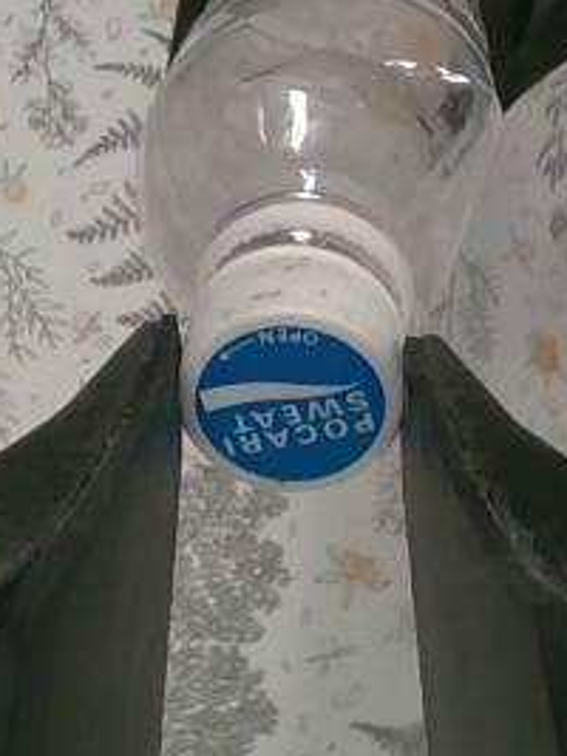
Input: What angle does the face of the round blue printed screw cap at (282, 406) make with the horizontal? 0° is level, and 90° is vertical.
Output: 49°.
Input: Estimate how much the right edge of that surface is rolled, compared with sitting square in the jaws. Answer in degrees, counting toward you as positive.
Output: 3
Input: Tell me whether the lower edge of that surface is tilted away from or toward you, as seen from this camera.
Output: Away.
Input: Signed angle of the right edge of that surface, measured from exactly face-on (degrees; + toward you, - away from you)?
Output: 5
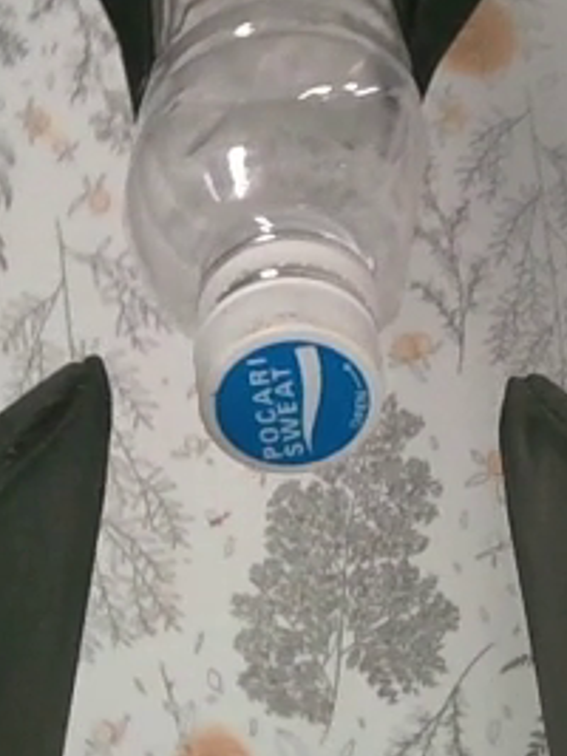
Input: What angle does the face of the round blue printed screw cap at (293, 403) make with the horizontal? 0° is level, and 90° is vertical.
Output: 46°.
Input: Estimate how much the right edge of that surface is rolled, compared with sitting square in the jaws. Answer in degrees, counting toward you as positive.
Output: -5
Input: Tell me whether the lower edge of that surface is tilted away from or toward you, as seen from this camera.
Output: Away.
